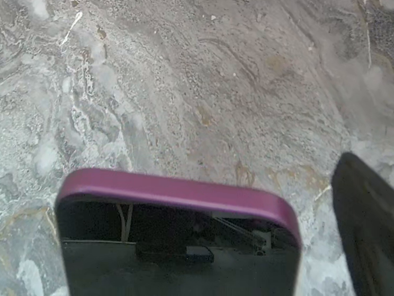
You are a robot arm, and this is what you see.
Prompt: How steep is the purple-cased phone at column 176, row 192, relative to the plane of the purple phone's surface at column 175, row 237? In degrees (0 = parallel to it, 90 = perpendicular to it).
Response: 0°.

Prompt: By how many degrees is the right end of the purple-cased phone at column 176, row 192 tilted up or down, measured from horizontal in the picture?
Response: 8° down.

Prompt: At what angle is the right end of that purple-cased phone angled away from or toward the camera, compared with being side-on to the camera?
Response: 5° toward the camera.

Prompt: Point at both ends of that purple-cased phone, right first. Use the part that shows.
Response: column 298, row 209 and column 60, row 176

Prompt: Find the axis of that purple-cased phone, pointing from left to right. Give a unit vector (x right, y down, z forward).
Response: (1.00, 0.08, -0.04)

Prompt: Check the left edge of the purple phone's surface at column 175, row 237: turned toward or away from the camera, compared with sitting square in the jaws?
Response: Away from the camera.

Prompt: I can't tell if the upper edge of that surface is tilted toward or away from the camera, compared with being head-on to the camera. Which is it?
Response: Toward the camera.

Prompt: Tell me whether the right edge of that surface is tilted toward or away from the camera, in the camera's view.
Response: Toward the camera.

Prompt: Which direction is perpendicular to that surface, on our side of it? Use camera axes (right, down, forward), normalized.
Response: (-0.08, 0.71, -0.70)

